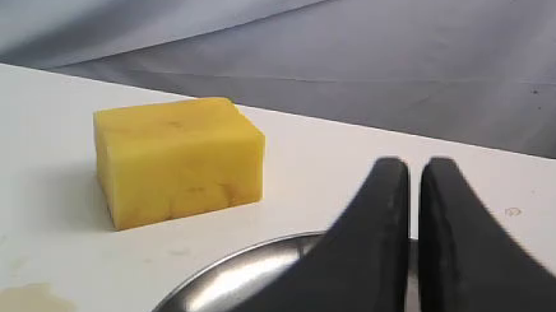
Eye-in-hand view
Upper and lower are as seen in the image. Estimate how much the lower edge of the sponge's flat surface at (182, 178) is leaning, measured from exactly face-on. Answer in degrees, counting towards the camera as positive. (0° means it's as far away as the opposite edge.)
-27
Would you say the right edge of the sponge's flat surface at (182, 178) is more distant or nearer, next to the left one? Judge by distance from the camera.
More distant
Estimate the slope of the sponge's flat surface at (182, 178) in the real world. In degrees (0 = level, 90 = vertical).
88 degrees
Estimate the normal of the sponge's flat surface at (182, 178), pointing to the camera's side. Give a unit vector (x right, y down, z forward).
x=0.39, y=0.41, z=-0.83
